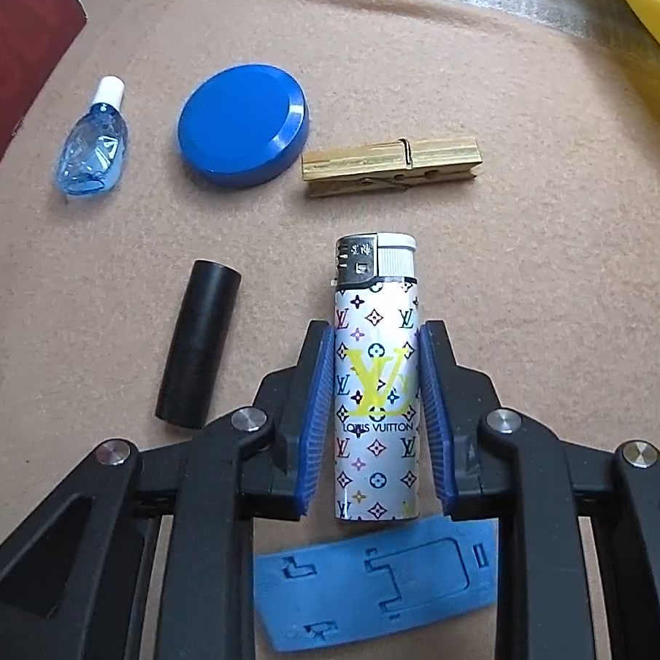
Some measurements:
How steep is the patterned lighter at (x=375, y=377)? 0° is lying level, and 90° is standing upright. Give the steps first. Ends: upper (x=368, y=233); lower (x=383, y=520)
Axis, lower to upper (right, down, forward): x=-0.03, y=-1.00, z=0.08
Up: x=-0.12, y=-0.16, z=-0.98
Result: 5 degrees.
